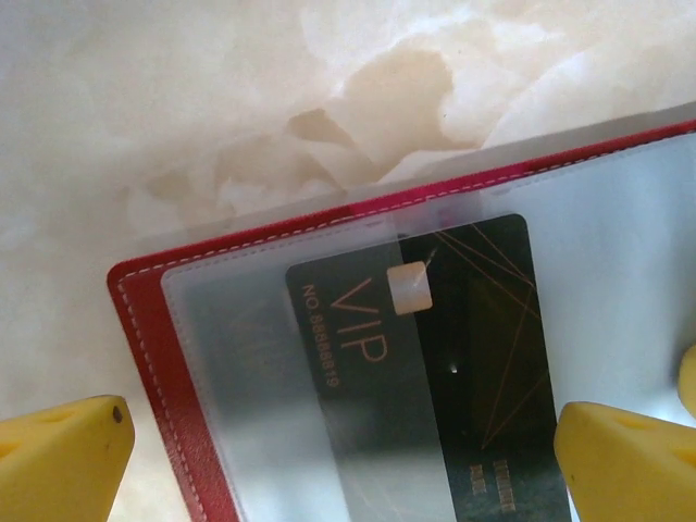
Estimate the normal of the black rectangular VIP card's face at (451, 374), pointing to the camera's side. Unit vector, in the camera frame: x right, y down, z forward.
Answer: x=0.08, y=0.18, z=-0.98
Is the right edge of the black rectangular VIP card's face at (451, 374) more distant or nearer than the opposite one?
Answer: More distant.
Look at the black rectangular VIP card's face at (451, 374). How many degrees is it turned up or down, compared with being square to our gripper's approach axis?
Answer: Up by 15 deg.
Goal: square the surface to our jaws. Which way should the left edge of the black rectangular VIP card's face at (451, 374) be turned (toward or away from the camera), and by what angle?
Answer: Turn it away from the camera by 4 deg.
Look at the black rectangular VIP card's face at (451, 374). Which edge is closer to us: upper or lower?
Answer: Upper.
